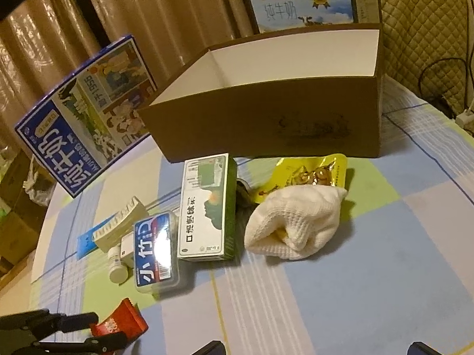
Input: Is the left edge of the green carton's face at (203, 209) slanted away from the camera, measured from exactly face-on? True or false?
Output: True.
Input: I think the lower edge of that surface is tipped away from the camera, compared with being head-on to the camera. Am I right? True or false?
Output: False.
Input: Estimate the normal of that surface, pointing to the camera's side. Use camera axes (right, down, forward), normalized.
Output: (-0.32, -0.38, -0.86)
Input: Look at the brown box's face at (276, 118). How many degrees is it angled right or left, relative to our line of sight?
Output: Left by 20 degrees.
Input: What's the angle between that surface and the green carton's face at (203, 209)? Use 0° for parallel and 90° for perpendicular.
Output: 70 degrees.
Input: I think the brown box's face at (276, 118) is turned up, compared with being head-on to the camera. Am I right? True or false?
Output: False.
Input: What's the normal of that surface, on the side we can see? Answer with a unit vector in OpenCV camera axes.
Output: (-0.34, 0.73, -0.60)
